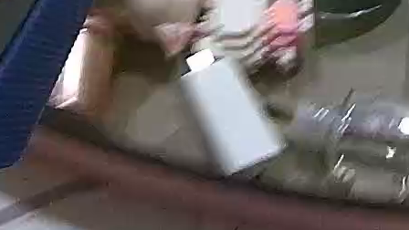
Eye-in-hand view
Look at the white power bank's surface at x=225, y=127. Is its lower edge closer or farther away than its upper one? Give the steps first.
Normal (right, down, forward): (-0.15, -0.47, -0.87)
Result: Closer.
